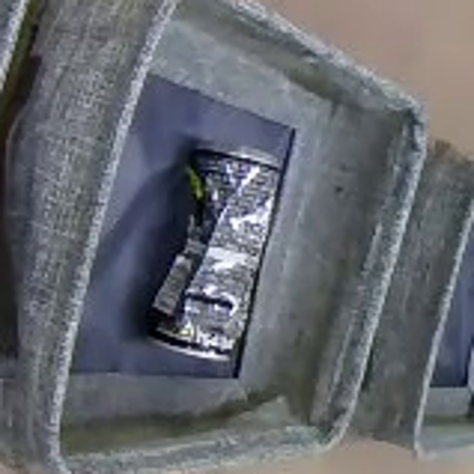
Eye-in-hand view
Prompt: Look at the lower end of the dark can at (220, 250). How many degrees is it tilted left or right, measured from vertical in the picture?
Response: left by 16°

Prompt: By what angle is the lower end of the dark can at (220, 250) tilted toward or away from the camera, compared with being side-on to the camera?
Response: away by 2°

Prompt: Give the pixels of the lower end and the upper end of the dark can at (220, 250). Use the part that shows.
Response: (192, 354) and (251, 148)

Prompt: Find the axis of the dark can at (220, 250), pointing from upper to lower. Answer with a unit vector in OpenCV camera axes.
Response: (-0.29, 0.96, 0.01)

